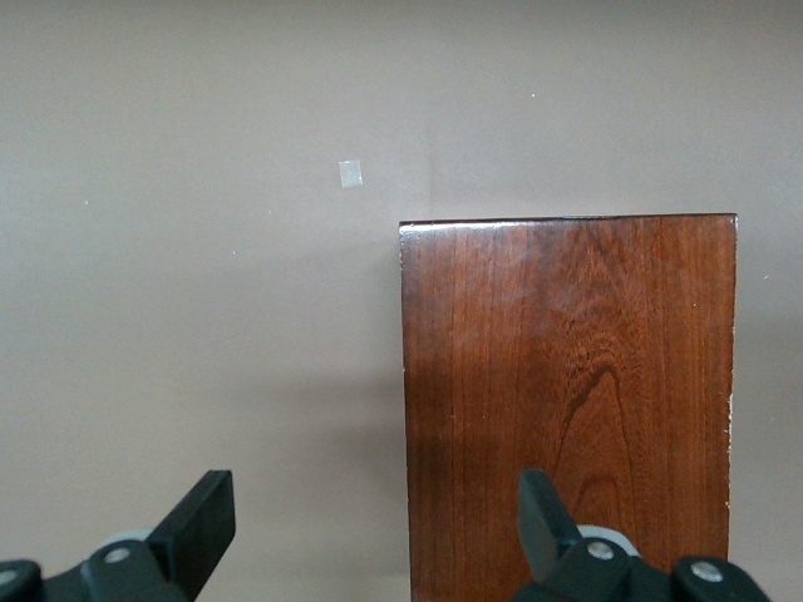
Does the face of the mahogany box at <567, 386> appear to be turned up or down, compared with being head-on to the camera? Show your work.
Normal (right, down, forward): (0.00, 0.08, -1.00)
Result: down
